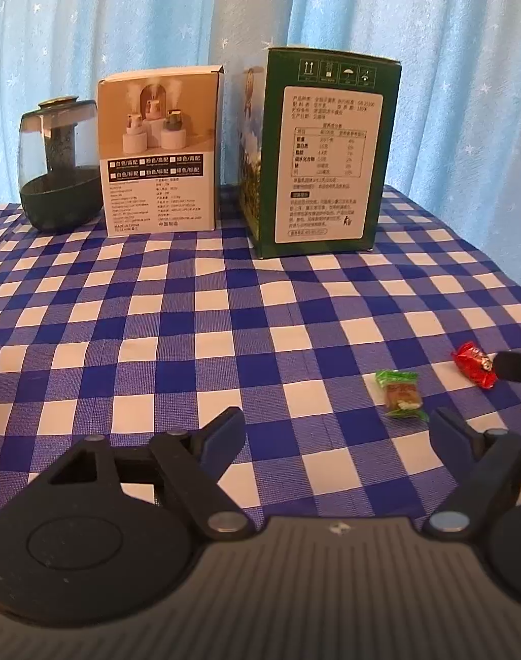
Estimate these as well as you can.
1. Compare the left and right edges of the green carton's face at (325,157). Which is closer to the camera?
The left edge.
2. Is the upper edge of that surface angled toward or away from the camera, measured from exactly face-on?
Toward the camera.
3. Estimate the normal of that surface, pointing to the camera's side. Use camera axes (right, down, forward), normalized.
[0.20, 0.61, -0.77]
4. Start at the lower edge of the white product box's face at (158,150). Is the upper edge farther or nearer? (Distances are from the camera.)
Nearer.
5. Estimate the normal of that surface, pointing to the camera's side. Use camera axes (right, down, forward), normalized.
[0.06, 0.60, -0.79]
